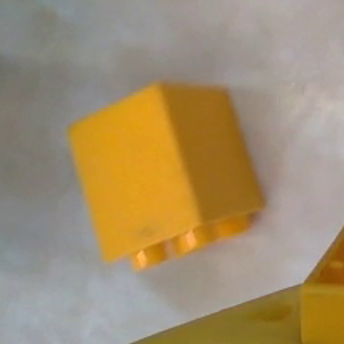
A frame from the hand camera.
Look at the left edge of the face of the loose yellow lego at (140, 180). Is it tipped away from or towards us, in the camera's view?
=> Away from us
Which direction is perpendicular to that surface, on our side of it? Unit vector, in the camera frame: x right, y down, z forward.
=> x=-0.61, y=0.04, z=-0.79
